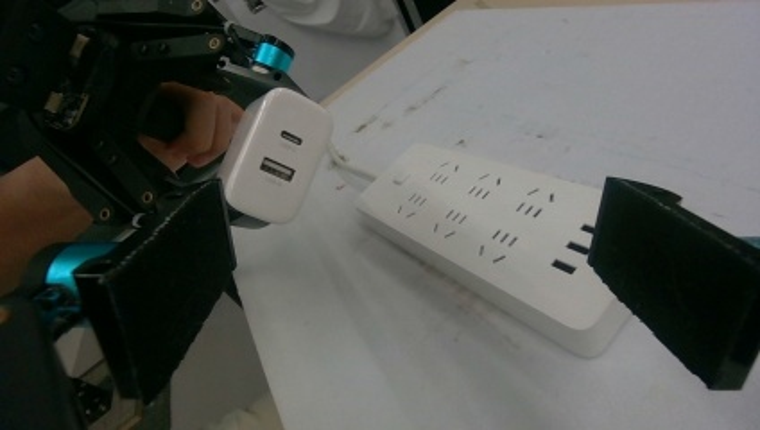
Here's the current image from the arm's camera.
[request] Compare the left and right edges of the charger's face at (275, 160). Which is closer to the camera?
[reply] Left
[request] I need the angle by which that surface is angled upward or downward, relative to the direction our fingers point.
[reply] Up by 10 deg
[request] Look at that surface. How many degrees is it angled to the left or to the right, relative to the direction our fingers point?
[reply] Right by 23 deg
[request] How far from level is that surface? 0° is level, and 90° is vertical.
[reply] 74 deg
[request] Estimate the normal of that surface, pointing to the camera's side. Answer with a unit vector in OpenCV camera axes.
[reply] [0.40, 0.13, -0.91]
